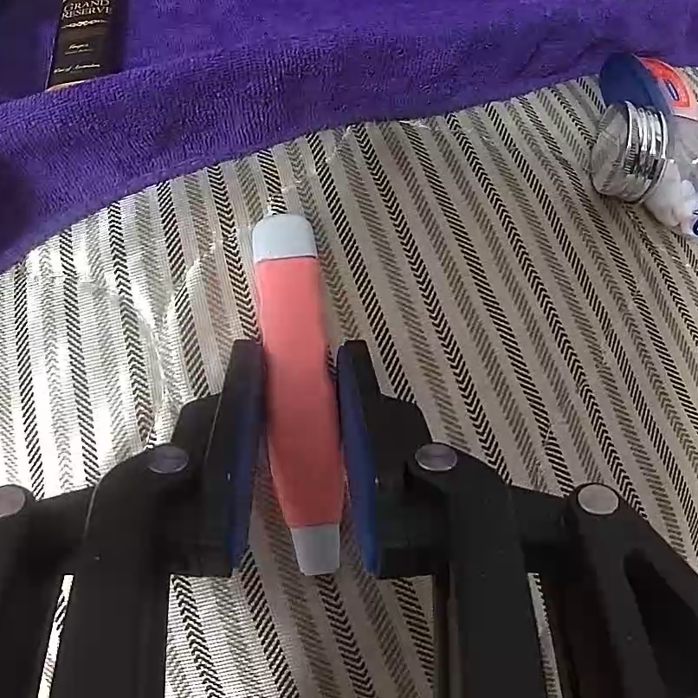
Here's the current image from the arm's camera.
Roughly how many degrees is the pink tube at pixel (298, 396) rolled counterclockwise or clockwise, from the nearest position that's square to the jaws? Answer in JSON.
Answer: {"direction": "counterclockwise", "degrees": 7}
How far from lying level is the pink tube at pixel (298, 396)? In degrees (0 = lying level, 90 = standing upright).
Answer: 3°.
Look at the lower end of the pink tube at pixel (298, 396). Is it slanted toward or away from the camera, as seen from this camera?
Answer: Toward.
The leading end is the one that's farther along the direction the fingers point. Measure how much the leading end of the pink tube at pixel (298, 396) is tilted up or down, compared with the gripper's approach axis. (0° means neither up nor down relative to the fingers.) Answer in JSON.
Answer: {"direction": "up", "degrees": 47}
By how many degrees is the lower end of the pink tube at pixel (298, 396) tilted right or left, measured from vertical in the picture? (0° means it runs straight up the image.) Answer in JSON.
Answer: {"direction": "right", "degrees": 5}
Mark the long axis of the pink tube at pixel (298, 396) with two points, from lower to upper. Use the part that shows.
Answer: (316, 574) and (282, 215)
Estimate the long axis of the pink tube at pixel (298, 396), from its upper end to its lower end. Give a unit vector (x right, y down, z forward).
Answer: x=0.12, y=0.96, z=-0.23
